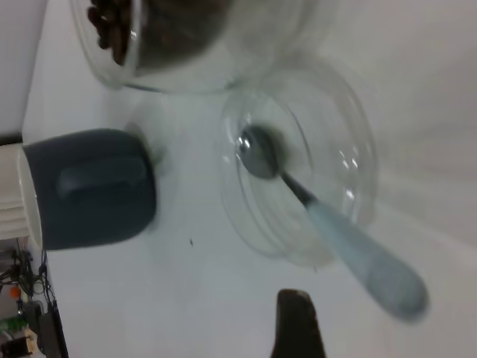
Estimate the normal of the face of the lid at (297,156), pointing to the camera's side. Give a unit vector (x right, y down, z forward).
(-0.85, 0.16, -0.51)
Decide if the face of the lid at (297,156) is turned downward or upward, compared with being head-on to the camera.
down
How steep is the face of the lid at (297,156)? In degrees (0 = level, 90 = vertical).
0°
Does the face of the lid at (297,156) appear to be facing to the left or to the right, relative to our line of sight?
left
